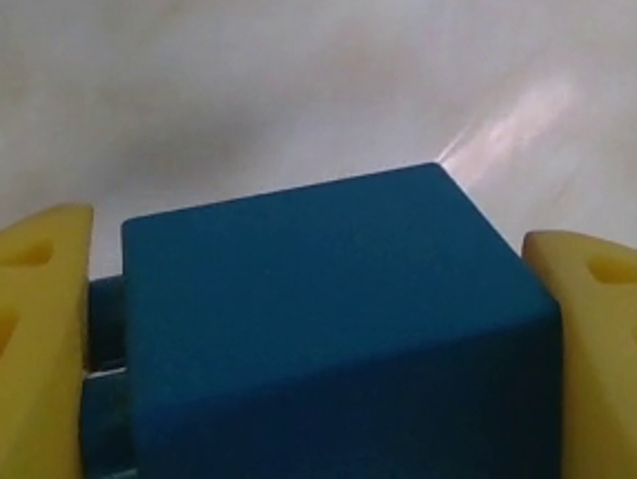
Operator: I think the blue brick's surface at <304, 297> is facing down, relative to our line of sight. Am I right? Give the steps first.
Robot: Normal (right, down, forward): x=-0.05, y=-0.81, z=-0.58
Result: no
